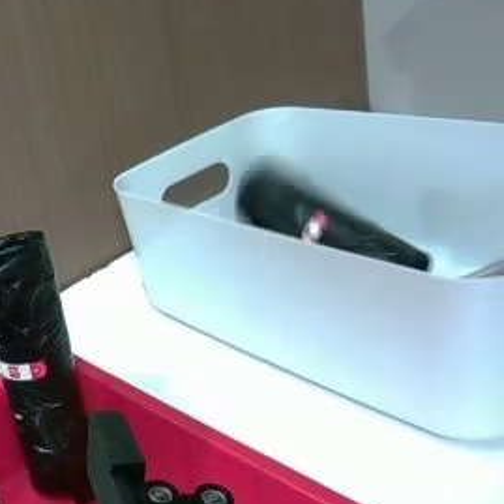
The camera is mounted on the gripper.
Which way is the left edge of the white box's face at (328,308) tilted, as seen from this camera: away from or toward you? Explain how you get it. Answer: Normal (right, down, forward): x=-0.65, y=0.47, z=-0.60
Result: Away.
